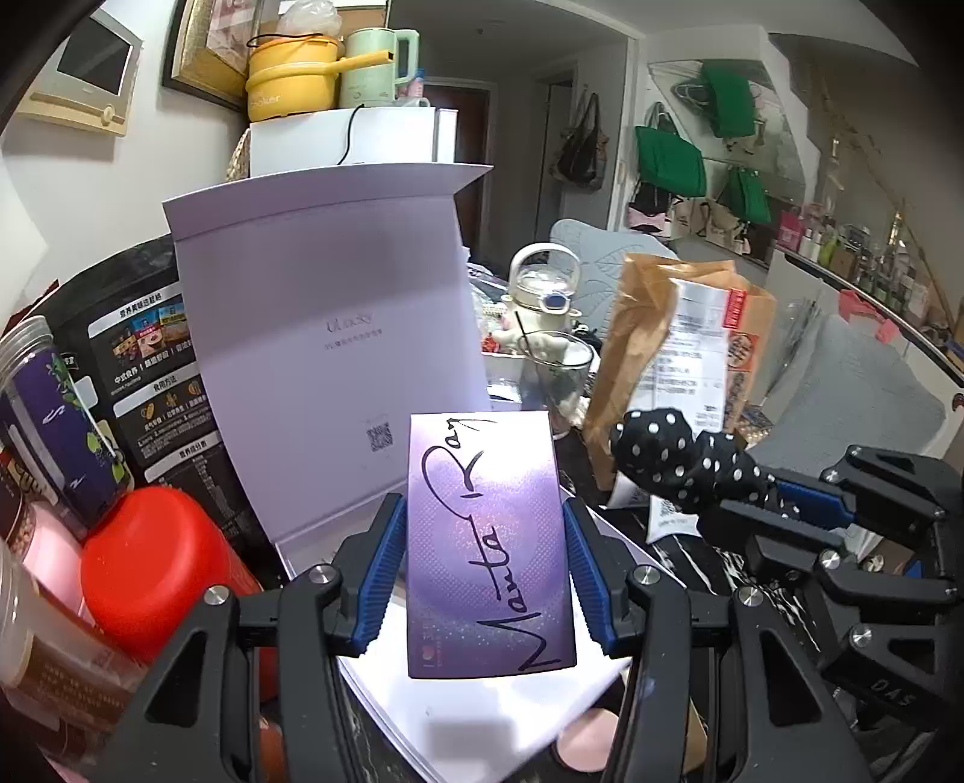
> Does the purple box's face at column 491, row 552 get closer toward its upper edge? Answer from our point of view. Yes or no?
no
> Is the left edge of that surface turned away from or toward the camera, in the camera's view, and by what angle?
5 deg toward
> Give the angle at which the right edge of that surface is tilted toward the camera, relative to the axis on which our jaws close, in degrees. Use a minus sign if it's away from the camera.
-2
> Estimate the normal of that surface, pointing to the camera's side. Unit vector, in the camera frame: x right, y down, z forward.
[0.06, -0.55, -0.83]
